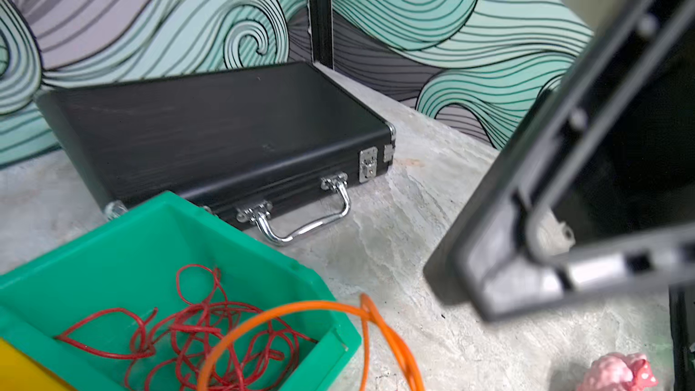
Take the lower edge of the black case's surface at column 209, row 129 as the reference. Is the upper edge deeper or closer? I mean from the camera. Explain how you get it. Normal (right, down, forward): [0.02, -0.78, -0.62]
Result: Deeper.
